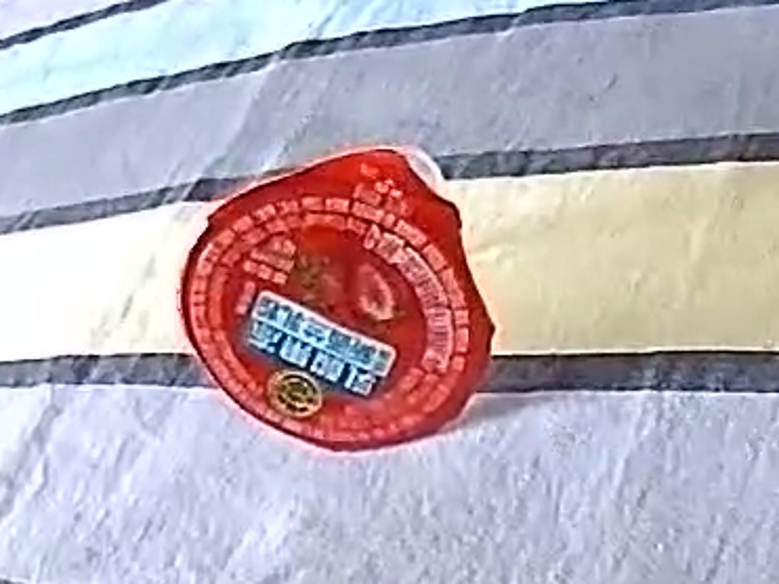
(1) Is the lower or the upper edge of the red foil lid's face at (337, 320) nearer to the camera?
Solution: upper
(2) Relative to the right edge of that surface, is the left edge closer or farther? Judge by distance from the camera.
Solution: farther
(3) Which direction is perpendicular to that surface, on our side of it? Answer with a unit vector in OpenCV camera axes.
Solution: [-0.19, 0.50, -0.85]
